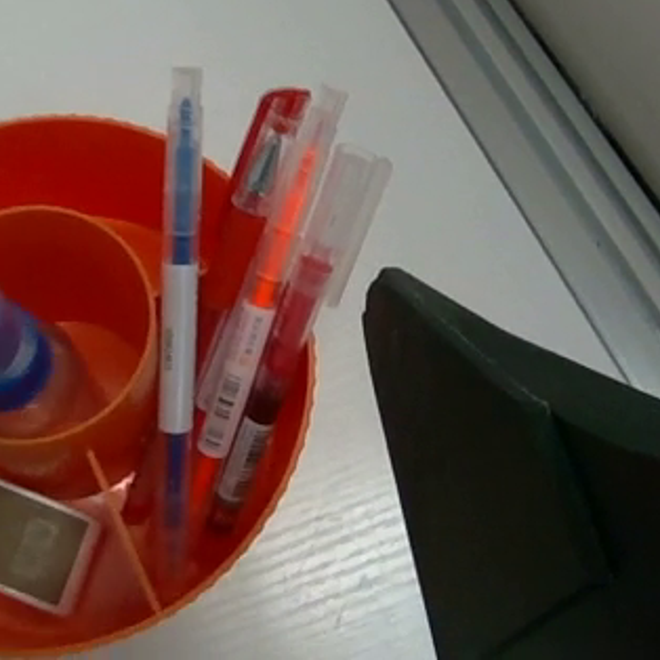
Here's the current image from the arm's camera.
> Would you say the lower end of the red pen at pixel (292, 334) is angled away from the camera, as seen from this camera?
yes
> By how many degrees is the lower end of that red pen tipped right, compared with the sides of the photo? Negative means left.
-23
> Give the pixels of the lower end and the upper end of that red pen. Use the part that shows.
(210, 527) and (369, 151)
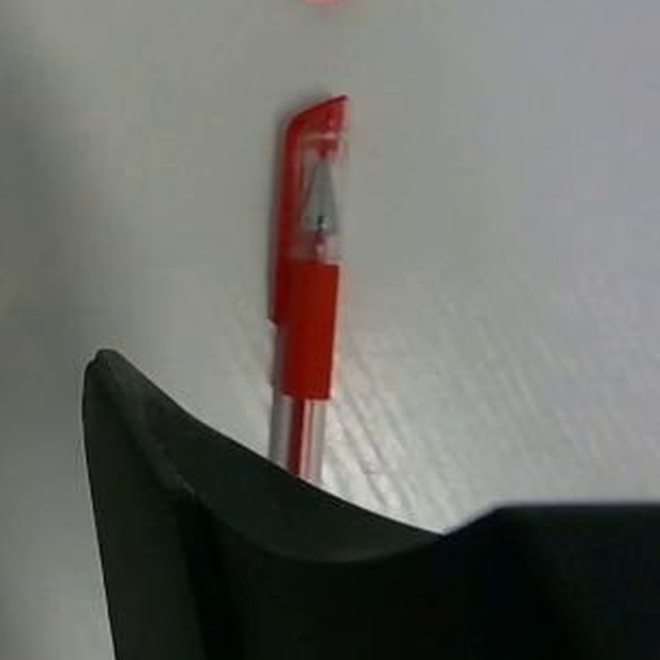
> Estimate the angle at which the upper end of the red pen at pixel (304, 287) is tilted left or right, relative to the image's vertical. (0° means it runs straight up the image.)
3° right
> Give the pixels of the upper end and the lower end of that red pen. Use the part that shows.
(312, 98) and (295, 479)
